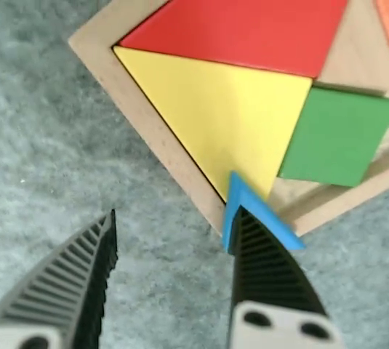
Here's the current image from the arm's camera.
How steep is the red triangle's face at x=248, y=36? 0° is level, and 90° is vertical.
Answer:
1 degree
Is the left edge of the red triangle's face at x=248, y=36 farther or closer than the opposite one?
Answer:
Closer
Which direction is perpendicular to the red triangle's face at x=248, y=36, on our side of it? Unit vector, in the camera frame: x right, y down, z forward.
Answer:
[0.15, 0.48, -0.87]
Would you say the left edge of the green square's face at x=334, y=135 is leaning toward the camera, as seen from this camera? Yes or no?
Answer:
Yes
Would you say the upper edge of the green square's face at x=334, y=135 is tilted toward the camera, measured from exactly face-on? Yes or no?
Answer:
Yes
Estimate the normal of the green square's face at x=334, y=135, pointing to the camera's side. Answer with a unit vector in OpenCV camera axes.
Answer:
[0.12, 0.48, -0.87]
